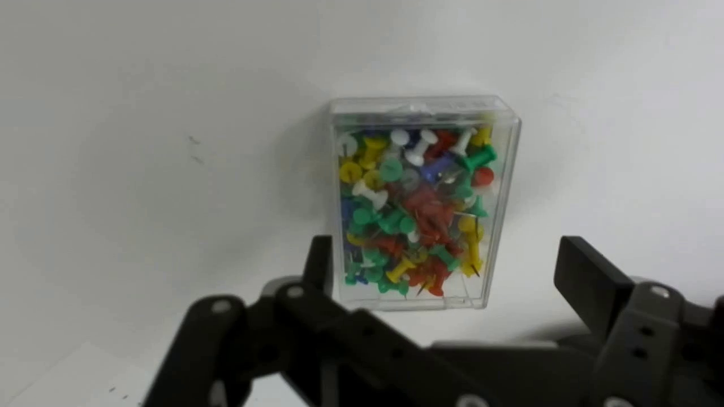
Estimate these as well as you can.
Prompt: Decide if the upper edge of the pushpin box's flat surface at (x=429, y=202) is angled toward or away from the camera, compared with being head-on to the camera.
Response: Toward the camera

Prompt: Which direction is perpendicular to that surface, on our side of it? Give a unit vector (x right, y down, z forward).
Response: x=0.04, y=0.47, z=-0.88

